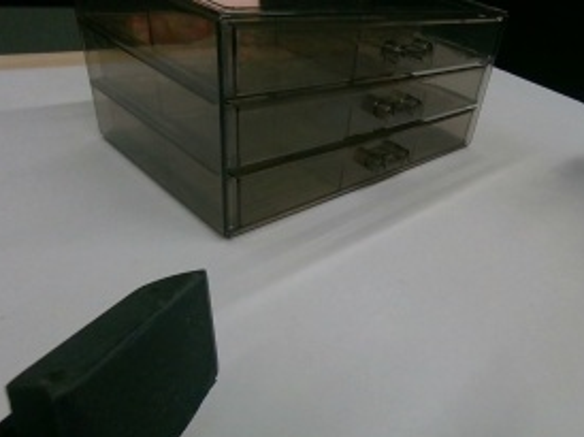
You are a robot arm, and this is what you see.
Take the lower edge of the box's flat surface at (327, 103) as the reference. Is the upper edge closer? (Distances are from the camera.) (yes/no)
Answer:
yes
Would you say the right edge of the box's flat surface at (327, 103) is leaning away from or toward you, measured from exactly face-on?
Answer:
away
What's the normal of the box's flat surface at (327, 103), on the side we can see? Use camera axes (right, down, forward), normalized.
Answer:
(0.64, 0.45, -0.62)
